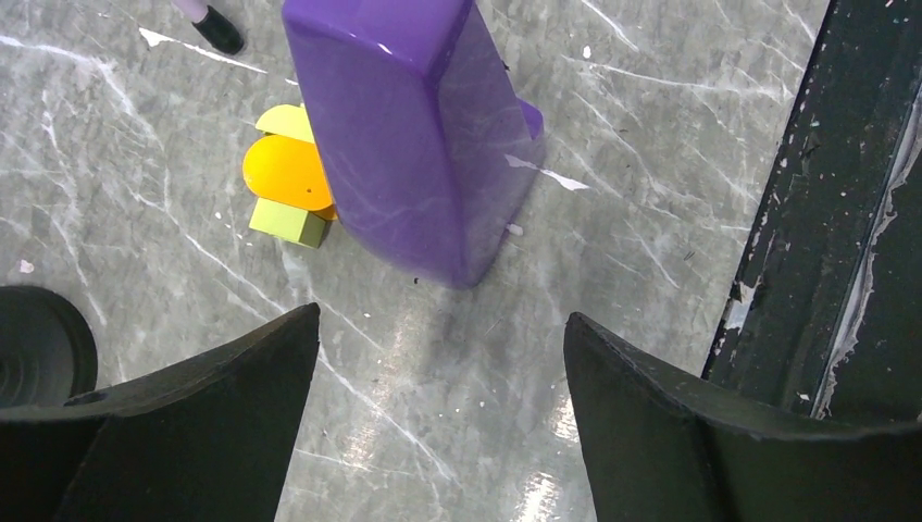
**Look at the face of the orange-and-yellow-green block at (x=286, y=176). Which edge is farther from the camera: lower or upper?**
upper

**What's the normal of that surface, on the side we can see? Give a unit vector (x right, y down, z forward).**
(-0.04, -0.09, -1.00)

